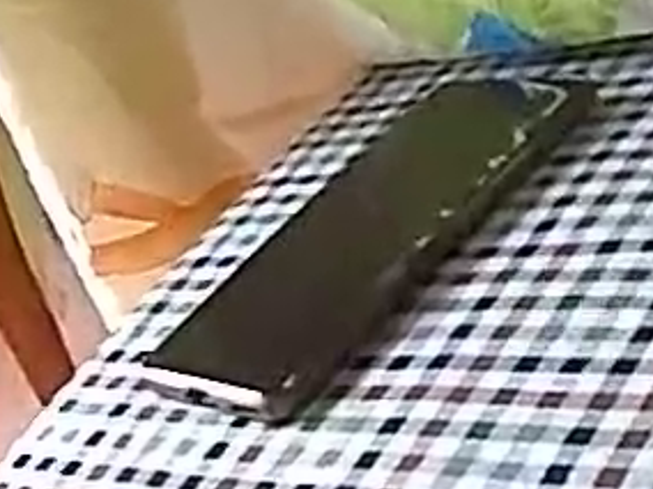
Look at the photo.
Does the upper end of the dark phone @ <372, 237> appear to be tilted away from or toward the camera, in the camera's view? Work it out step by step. Ends: upper <564, 52>; lower <191, 431>
Axis, lower to upper (right, down, forward): (0.64, -0.58, 0.50)
Result: Away from the camera
